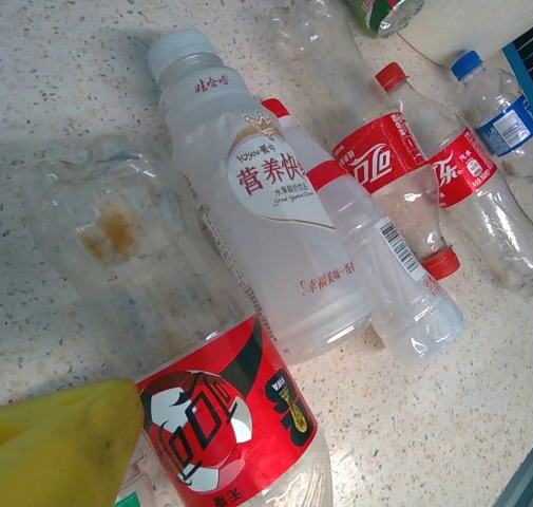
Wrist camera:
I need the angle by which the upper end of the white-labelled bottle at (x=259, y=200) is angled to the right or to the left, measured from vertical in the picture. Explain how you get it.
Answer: Ends: upper (x=165, y=35); lower (x=341, y=342)
Result: to the left by 30 deg
